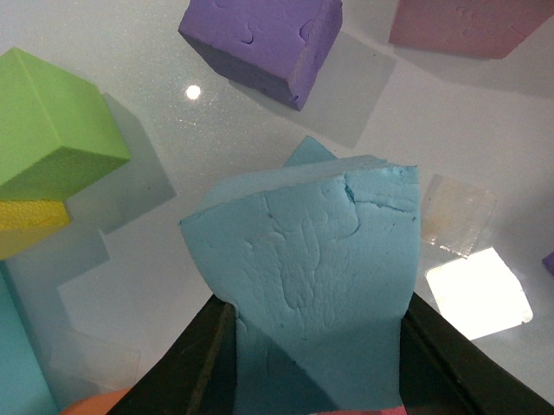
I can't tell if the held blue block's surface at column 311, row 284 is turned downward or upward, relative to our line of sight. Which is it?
down

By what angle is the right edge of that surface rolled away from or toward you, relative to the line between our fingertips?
4 degrees toward

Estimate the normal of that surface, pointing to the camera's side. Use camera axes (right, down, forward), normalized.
[-0.05, 0.16, -0.99]

